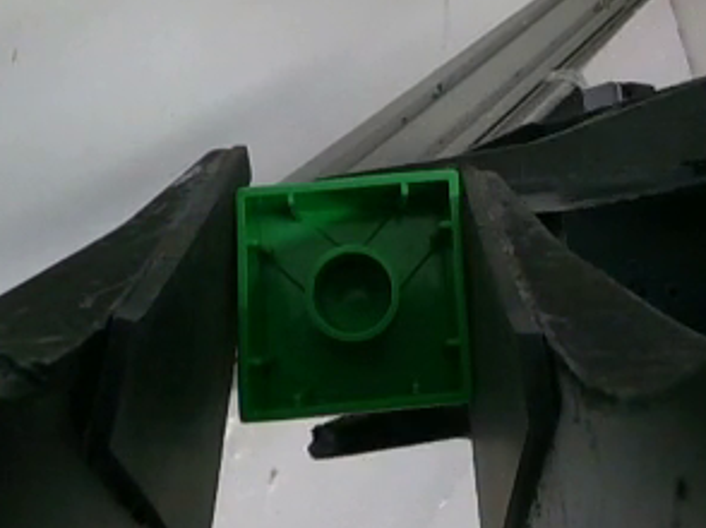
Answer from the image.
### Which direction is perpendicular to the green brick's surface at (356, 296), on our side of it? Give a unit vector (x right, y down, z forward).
[-0.01, -0.07, -1.00]

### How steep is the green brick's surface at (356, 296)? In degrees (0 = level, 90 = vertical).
47 degrees

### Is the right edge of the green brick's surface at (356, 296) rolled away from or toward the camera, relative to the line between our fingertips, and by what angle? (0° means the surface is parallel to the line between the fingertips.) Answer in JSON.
{"direction": "away", "degrees": 2}

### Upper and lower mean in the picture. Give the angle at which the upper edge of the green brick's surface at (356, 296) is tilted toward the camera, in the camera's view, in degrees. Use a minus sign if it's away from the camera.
-2

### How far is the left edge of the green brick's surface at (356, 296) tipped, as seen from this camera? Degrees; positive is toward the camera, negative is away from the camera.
0

